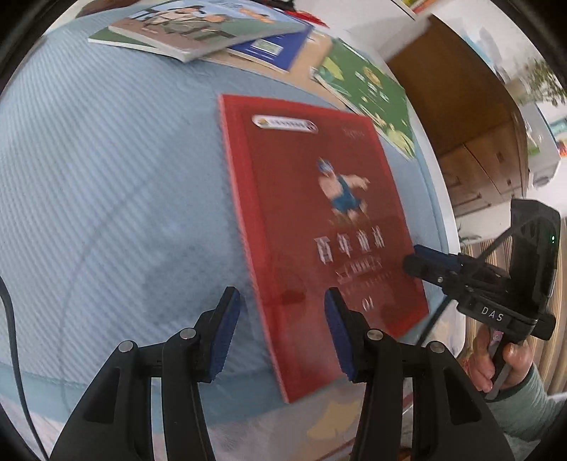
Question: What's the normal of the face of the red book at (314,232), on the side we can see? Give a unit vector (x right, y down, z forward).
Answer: [0.42, -0.22, -0.88]

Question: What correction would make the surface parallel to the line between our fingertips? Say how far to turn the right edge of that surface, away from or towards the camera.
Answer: turn it towards the camera by 23°

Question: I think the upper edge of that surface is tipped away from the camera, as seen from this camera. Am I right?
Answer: yes

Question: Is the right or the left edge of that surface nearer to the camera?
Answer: left

